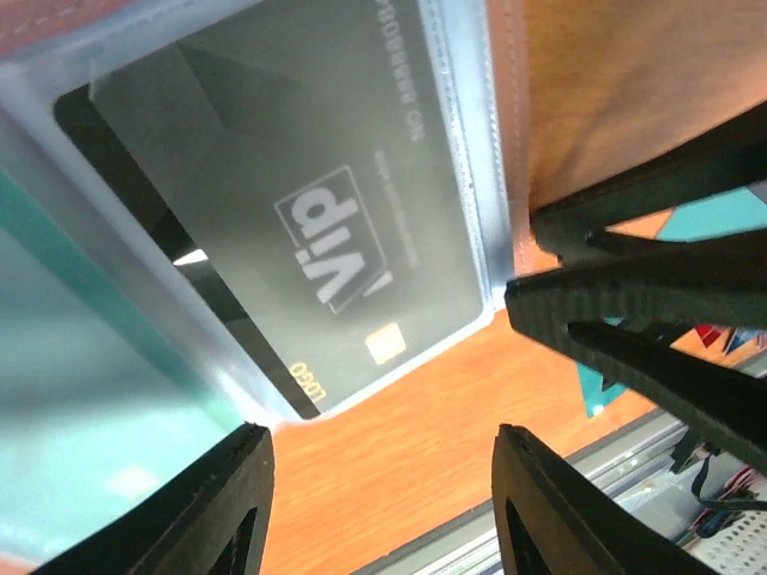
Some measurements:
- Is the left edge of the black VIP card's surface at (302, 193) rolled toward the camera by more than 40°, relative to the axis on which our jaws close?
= No
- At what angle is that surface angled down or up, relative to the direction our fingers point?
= Down by 12°
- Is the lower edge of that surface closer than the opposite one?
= No
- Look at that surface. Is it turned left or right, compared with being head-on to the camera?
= Right
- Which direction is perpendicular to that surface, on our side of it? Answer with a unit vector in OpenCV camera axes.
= x=0.45, y=0.55, z=-0.70
